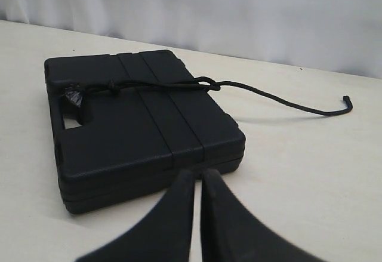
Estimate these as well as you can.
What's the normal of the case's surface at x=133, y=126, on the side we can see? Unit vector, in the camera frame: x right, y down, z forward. [0.11, -0.78, -0.61]
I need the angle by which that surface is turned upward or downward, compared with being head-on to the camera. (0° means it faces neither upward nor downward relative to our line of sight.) Up by 52 degrees
